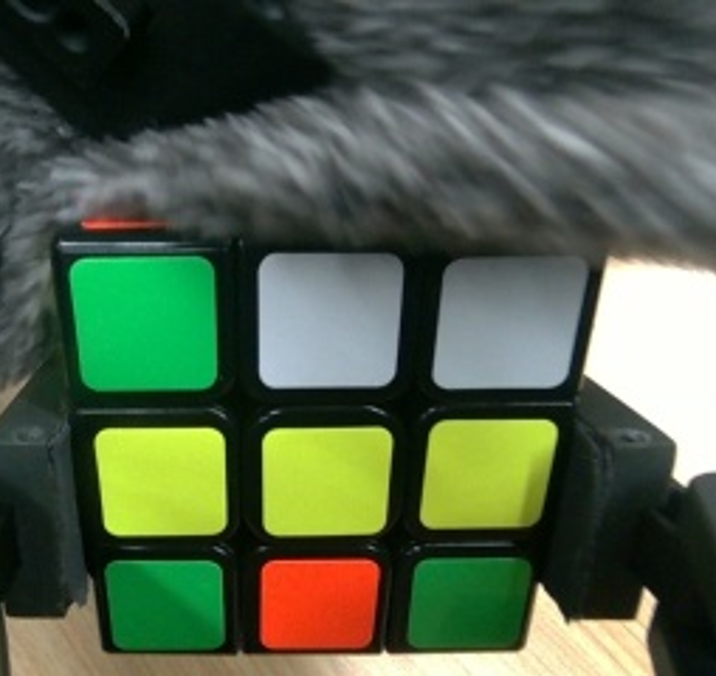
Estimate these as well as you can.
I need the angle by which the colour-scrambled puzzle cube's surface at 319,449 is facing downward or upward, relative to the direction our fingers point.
0 degrees.
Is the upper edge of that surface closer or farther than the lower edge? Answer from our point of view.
Closer.
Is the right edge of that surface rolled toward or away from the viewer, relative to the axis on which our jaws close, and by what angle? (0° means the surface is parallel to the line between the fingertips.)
0 degrees.
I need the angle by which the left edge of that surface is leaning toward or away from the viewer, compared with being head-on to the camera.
Toward by 7 degrees.
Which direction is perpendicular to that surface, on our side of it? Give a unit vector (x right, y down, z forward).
(0.18, 0.31, -0.93)
